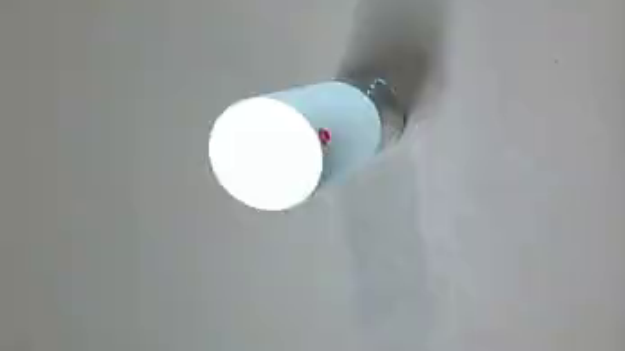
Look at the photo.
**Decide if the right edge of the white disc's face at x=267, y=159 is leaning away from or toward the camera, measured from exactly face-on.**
toward

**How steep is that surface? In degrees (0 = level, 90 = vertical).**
3°

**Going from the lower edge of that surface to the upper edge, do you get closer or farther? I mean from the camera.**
closer

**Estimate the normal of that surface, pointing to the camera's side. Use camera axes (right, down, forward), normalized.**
(-0.31, 0.16, -0.94)

